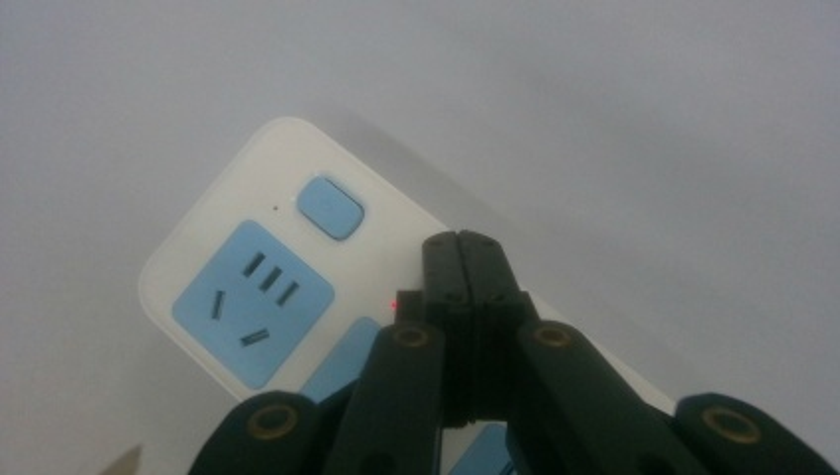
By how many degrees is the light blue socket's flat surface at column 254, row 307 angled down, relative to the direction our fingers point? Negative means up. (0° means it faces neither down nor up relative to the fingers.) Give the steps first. Normal (right, down, forward): [-0.07, -0.14, -0.99]
Fingers: [-0.01, -0.31, 0.95]
Result: -26
